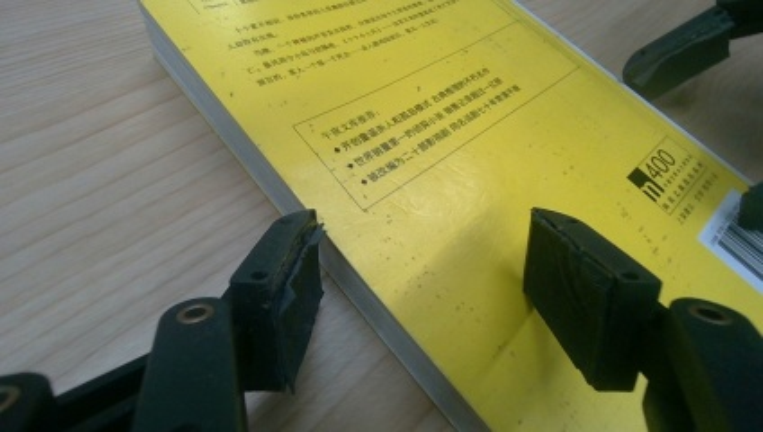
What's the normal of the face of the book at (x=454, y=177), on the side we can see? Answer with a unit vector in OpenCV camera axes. [0.20, -0.48, -0.85]
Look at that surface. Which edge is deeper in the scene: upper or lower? upper
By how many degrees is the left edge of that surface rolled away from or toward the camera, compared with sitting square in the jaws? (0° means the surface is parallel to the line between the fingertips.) 12 degrees toward
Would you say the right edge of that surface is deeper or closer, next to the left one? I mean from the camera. deeper
